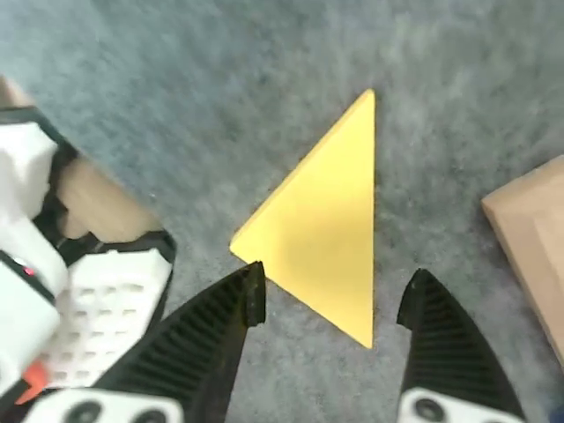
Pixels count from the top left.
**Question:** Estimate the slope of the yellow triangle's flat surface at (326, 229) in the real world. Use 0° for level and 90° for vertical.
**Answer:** 1°.

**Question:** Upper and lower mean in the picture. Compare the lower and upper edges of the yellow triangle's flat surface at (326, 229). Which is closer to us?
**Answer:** Upper.

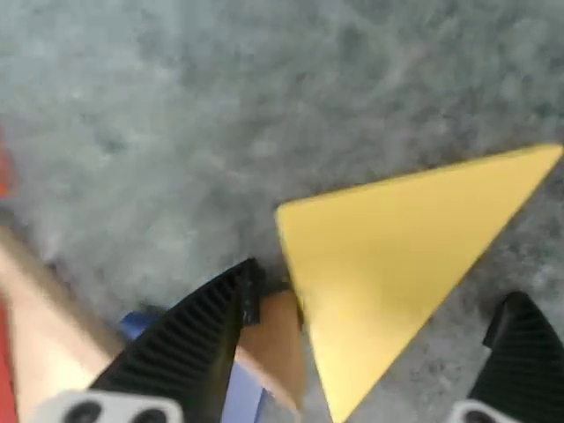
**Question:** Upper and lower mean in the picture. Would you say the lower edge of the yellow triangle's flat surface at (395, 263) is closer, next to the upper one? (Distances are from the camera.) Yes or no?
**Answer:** No.

